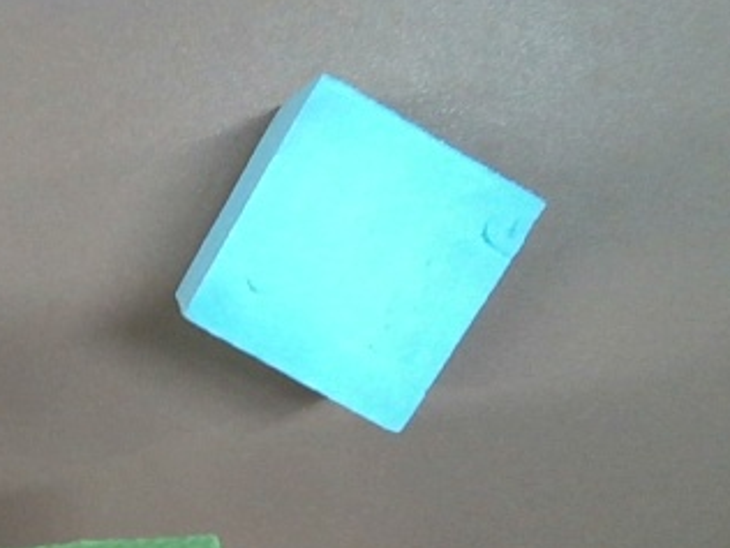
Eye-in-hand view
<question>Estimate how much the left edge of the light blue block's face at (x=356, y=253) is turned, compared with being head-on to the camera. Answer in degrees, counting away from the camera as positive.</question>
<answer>-10</answer>
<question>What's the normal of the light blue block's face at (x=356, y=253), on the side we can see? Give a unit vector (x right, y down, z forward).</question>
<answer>(0.19, 0.01, -0.98)</answer>
